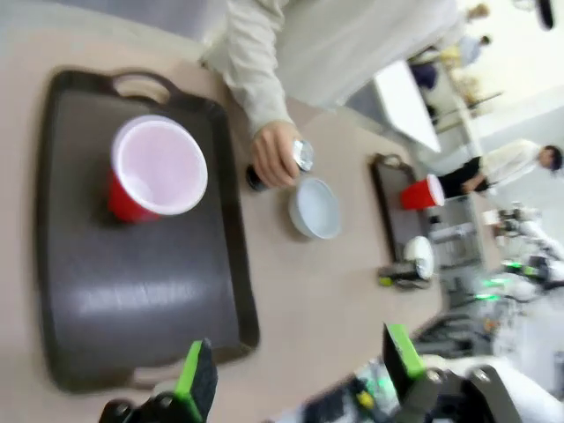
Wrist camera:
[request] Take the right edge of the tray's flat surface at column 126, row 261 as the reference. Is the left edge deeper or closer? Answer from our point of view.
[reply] closer
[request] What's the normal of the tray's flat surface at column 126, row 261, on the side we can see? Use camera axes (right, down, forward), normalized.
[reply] x=0.69, y=-0.24, z=-0.68
